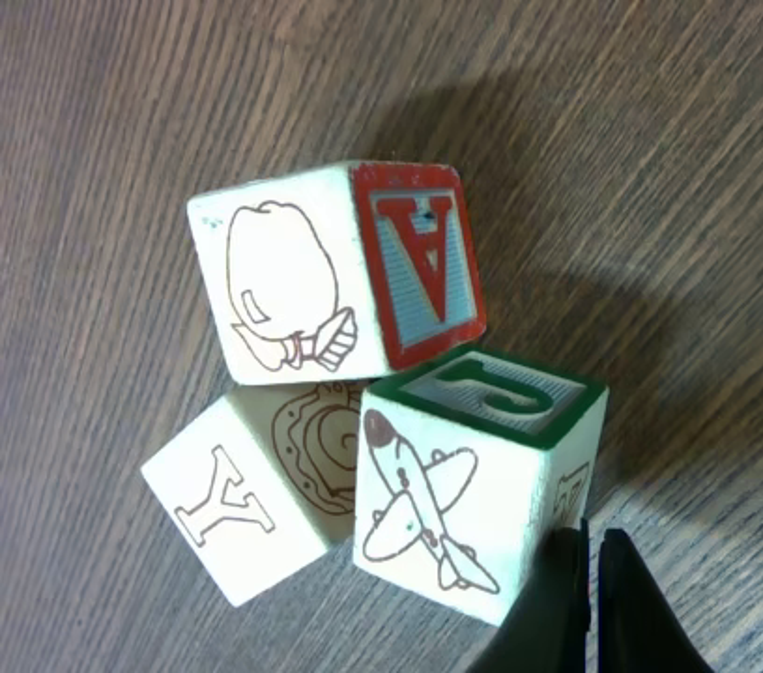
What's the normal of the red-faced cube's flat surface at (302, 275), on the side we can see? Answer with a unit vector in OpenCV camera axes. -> x=-0.59, y=0.22, z=-0.77
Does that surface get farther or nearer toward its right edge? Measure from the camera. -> nearer
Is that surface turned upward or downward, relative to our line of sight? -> down
